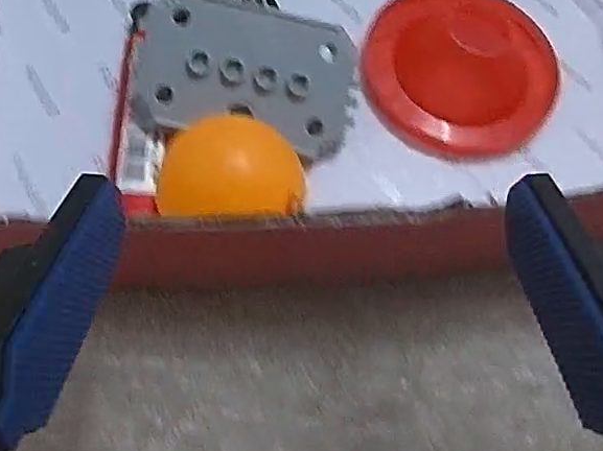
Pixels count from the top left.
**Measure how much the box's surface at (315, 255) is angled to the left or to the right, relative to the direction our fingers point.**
to the right by 6°

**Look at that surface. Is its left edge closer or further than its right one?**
closer

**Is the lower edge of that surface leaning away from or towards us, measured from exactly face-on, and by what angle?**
away from us by 72°

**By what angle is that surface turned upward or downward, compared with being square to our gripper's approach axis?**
downward by 35°

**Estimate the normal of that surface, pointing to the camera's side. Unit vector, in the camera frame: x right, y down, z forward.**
[0.08, 0.93, -0.35]

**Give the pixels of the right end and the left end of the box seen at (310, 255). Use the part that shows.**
(506, 237) and (114, 257)

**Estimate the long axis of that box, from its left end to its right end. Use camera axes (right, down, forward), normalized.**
[0.99, -0.05, 0.09]

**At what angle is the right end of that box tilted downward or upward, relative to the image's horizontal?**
upward by 3°

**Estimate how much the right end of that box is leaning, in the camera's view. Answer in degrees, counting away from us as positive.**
7

